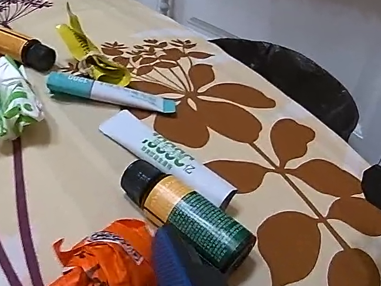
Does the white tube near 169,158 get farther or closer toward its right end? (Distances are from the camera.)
Closer
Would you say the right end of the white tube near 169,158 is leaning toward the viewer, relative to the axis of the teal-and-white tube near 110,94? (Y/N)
Y
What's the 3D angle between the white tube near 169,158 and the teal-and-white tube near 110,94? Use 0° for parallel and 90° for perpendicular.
47 degrees
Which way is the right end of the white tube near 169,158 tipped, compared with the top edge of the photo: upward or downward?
Down
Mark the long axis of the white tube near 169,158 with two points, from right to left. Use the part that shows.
232,199 and 104,117
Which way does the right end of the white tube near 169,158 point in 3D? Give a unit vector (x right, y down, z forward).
[0.74, 0.42, -0.53]
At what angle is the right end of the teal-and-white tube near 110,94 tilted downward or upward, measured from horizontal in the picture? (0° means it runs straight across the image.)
Down by 13 degrees
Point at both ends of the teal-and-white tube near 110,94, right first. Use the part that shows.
175,109 and 45,80
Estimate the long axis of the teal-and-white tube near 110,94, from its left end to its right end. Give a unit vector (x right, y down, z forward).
[0.95, 0.23, 0.21]
